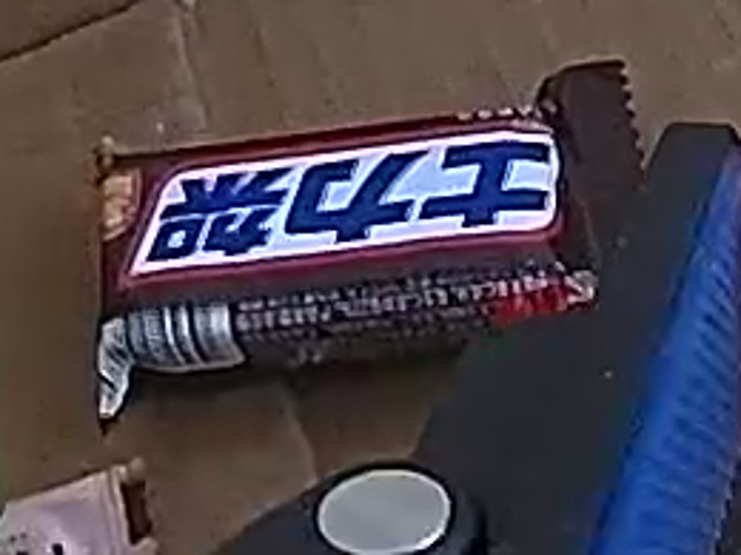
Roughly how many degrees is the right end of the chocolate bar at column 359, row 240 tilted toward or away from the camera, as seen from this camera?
toward by 4°
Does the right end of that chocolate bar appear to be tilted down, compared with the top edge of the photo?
no
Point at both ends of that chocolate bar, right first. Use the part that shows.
column 654, row 185 and column 64, row 287
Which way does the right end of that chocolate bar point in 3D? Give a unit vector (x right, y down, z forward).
[0.98, -0.19, -0.07]
